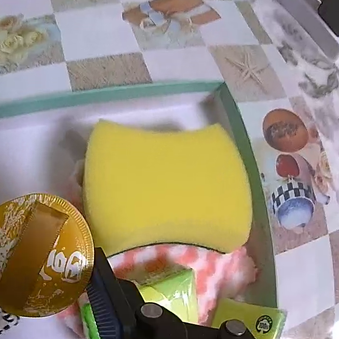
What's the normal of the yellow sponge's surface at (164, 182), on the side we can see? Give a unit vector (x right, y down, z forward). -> x=0.26, y=-0.44, z=-0.86
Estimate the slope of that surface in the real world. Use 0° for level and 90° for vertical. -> 8 deg
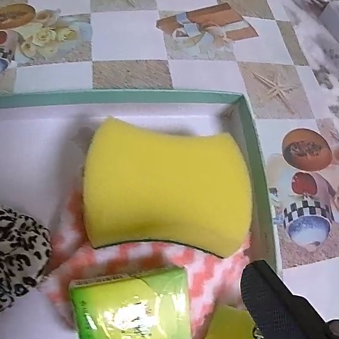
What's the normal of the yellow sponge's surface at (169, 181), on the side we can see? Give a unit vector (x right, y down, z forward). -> x=0.21, y=-0.47, z=-0.86
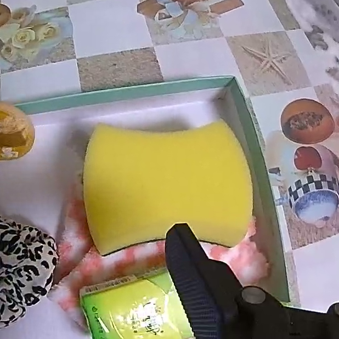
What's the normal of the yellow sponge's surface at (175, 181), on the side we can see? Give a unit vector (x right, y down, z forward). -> x=0.14, y=-0.42, z=-0.90
